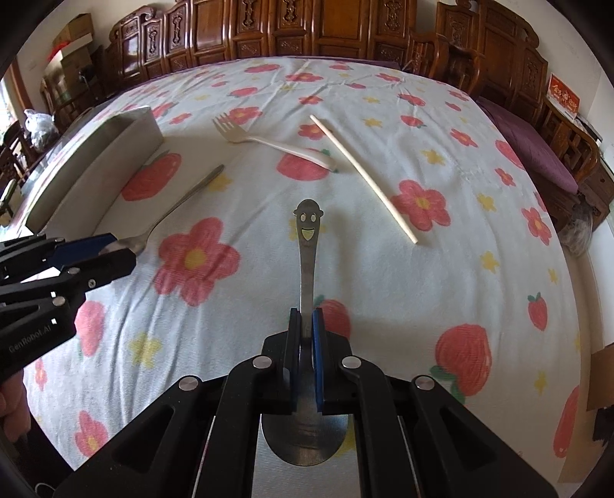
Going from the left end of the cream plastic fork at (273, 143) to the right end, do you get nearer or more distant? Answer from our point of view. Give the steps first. Ends: right (336, 165); left (210, 127)
Axis, left to right (right, down, forward): (0.80, 0.47, -0.36)
Result: Nearer
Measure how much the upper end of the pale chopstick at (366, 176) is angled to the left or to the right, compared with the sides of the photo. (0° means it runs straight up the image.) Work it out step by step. Ends: upper (310, 115); lower (416, 243)
Result: Left by 40°
